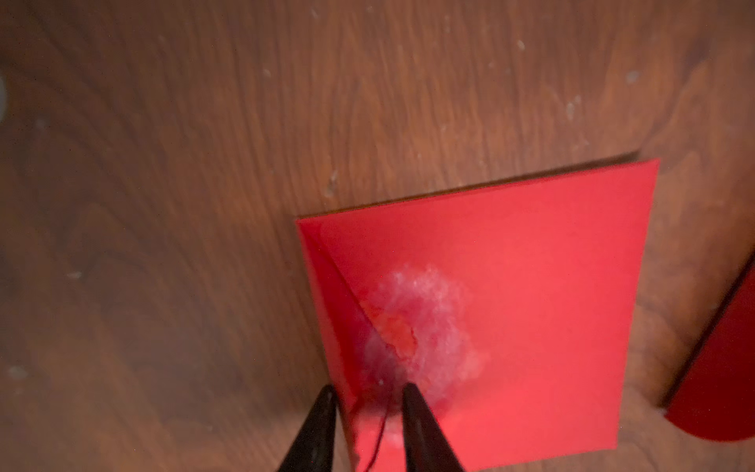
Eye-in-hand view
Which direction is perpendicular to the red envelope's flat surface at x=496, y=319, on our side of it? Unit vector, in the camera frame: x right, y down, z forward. [0.10, 0.22, -0.97]
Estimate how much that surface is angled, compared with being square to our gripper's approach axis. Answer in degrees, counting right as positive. 4
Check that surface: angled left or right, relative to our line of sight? right
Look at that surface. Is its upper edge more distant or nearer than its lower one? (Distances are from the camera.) nearer
